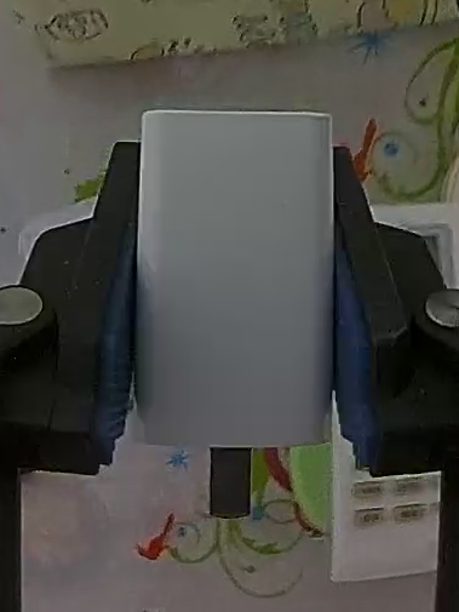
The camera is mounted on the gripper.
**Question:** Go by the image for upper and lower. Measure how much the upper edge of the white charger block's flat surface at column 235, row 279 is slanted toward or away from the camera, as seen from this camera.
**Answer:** 2° toward

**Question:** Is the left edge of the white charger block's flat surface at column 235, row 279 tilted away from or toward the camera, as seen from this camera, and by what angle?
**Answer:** 1° toward

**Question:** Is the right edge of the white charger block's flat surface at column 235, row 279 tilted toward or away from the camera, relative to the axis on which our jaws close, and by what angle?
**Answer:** 0°

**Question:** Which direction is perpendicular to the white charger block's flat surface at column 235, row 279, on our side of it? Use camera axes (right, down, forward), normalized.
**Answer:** x=0.02, y=0.08, z=-1.00

